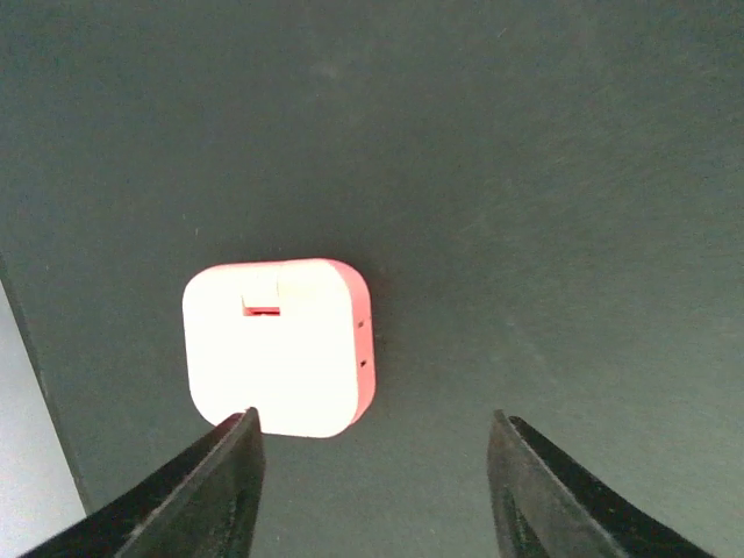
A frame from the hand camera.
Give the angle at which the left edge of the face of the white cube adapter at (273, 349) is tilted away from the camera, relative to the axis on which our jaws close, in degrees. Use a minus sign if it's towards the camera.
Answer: 19
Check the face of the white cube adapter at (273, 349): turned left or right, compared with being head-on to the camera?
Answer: left
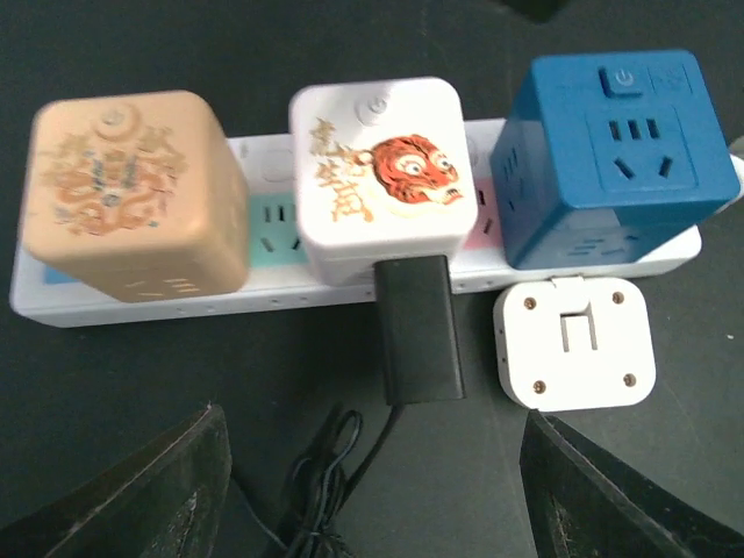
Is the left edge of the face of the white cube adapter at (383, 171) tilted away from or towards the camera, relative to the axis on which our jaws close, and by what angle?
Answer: towards the camera by 1°
